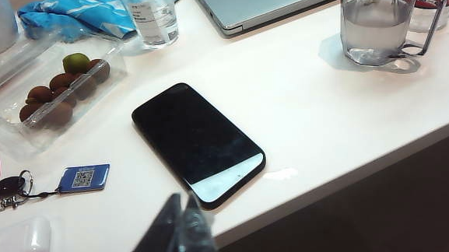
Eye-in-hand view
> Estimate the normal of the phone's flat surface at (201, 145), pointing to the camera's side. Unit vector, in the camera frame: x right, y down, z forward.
[-0.15, -0.63, -0.77]
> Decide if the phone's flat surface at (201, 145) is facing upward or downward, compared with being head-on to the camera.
Up
